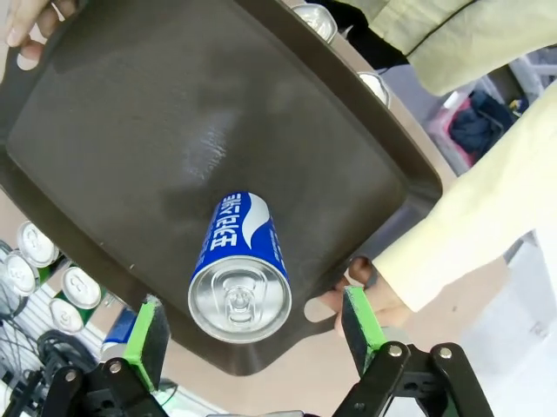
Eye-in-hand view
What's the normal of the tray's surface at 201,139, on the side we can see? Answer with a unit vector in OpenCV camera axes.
(0.11, 0.30, -0.95)
